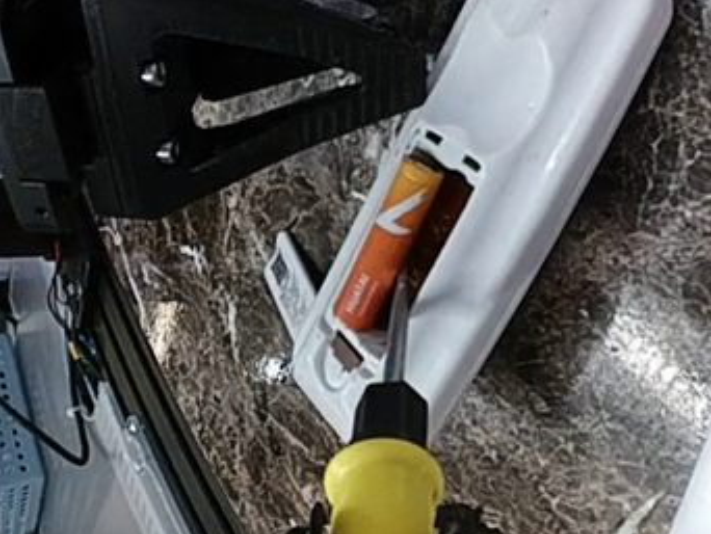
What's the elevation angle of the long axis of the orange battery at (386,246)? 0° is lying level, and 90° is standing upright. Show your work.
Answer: Ends: upper (424,164); lower (348,328)
Axis, lower to upper (right, down, forward): (0.40, -0.88, -0.27)
Up: (-0.79, 0.06, -0.60)
Result: 12 deg.
